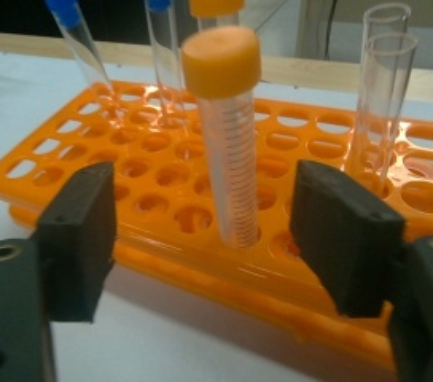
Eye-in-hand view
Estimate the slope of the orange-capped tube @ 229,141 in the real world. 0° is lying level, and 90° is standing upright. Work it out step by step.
Ends: lower 240,247; upper 216,27
Axis, upper to lower (right, down, forward): x=0.11, y=0.67, z=0.73
Up: x=-0.05, y=-0.71, z=-0.70
Result: 86 deg.
